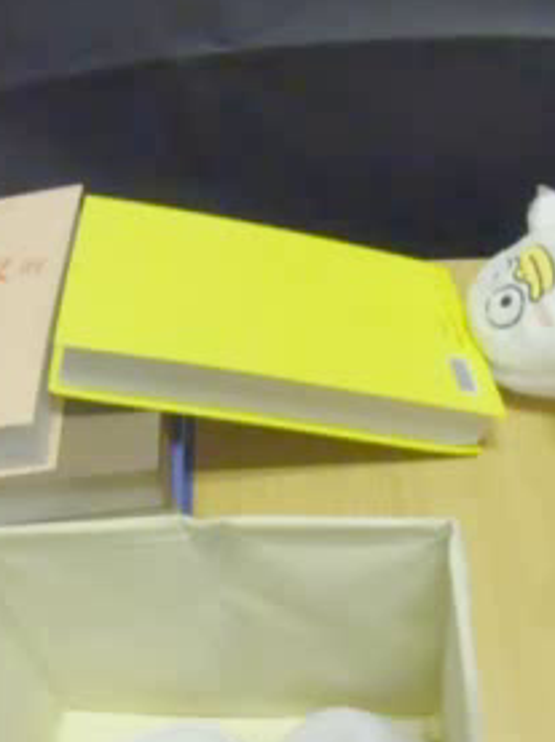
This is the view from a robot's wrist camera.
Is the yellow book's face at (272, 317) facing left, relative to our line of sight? no
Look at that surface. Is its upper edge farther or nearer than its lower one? farther
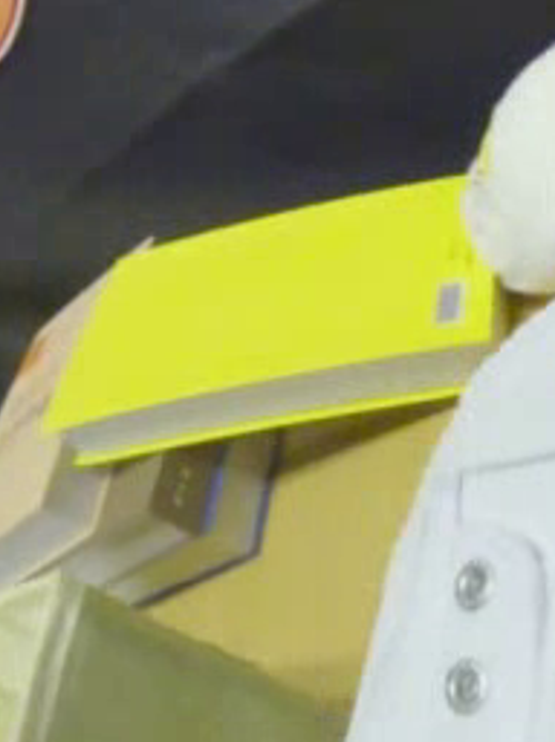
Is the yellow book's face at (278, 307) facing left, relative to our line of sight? yes
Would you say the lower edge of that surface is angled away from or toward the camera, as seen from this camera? toward
